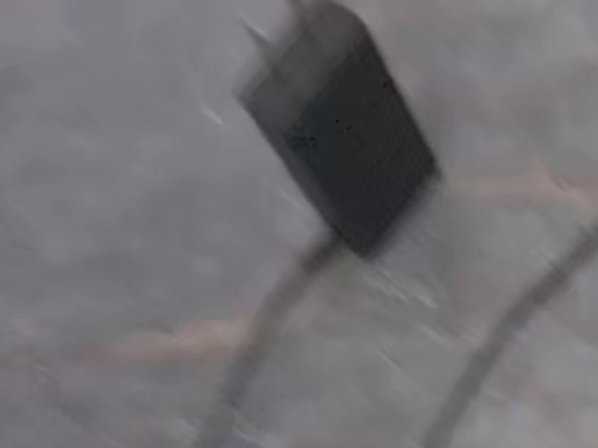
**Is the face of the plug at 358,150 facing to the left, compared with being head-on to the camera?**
no

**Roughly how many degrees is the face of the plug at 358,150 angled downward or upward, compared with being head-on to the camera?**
20° down

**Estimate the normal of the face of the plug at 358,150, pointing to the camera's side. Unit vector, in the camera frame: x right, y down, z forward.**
[0.51, 0.31, -0.80]

